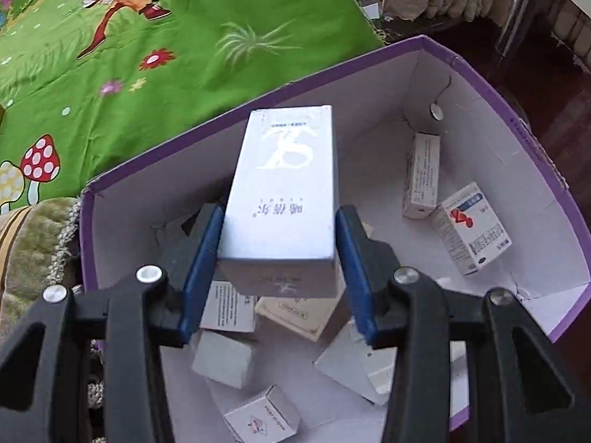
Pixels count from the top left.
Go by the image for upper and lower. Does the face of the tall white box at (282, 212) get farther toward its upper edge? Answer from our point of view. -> yes
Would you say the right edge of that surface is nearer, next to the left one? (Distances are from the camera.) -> yes
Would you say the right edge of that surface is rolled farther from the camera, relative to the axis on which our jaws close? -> no
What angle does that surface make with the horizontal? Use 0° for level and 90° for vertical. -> 17 degrees
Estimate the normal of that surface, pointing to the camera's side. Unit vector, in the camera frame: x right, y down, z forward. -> (-0.11, -0.55, -0.83)
